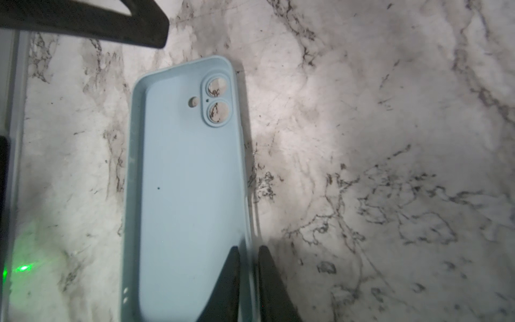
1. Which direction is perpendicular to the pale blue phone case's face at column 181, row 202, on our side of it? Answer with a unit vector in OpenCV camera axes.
[-0.13, -0.19, -0.97]
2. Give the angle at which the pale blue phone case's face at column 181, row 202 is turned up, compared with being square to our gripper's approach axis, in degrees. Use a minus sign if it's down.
40
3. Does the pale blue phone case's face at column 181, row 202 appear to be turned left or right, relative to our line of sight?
left
